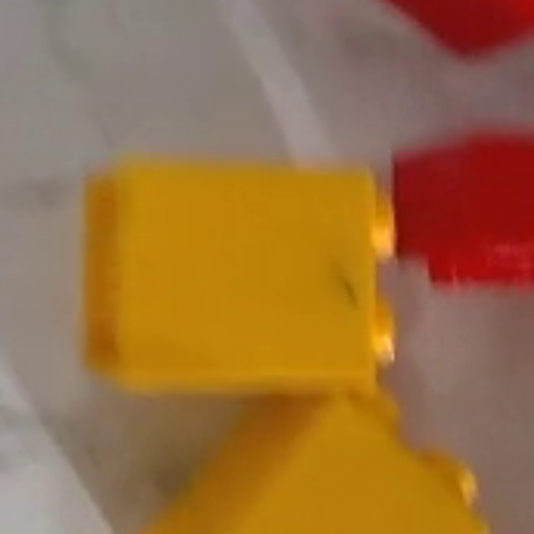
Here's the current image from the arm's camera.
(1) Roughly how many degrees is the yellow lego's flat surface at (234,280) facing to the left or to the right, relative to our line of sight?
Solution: Right by 15°.
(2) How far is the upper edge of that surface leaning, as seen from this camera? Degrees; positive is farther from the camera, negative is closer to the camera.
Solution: 1
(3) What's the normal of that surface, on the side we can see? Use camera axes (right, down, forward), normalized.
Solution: [0.28, -0.03, -0.96]
